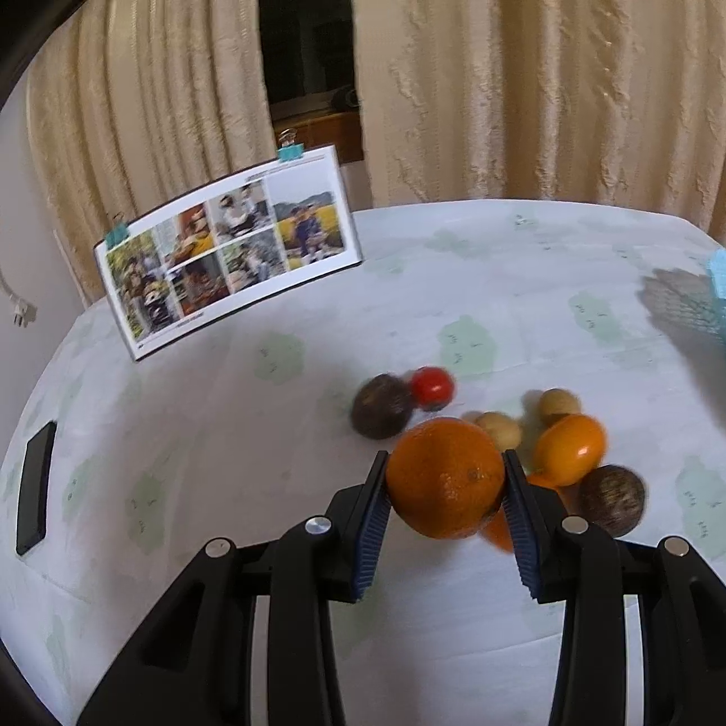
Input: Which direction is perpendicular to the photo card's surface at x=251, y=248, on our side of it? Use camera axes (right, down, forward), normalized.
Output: x=0.27, y=0.34, z=-0.90
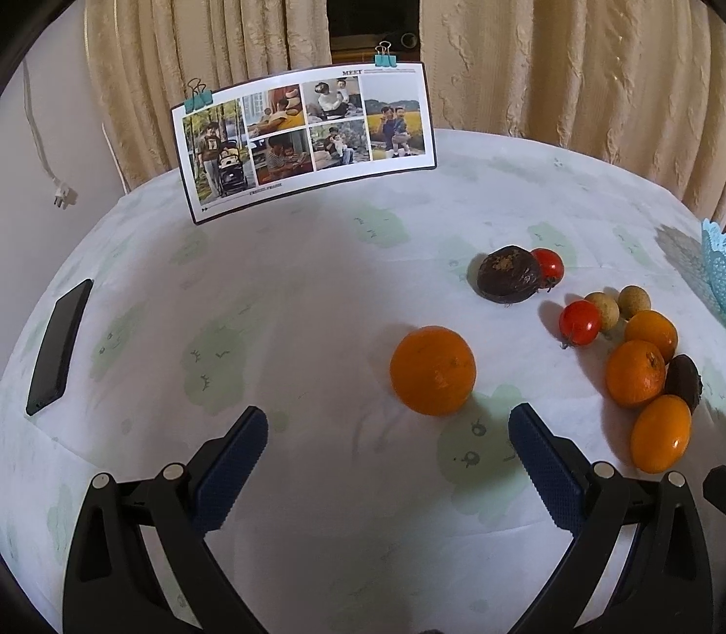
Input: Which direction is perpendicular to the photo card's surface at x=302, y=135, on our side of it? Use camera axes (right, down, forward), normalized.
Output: x=0.27, y=0.46, z=-0.84
